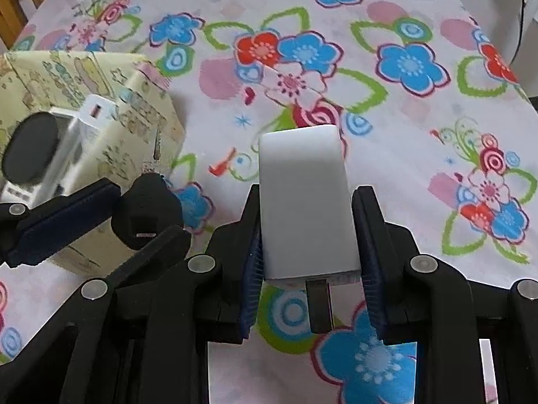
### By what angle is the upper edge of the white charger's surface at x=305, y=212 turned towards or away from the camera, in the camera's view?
17 degrees away from the camera

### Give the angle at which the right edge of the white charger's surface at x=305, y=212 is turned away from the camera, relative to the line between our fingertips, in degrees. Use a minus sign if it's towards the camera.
-6

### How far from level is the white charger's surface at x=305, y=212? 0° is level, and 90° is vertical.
9 degrees

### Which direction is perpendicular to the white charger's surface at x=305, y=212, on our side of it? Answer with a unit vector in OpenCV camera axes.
[-0.20, -0.32, -0.93]

